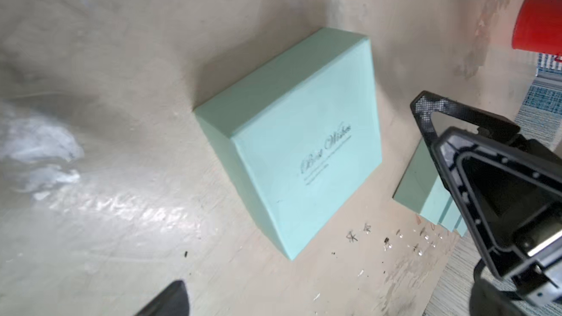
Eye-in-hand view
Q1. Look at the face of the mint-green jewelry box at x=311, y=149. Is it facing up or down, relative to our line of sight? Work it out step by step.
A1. Normal (right, down, forward): (0.57, 0.37, -0.74)
Result: down

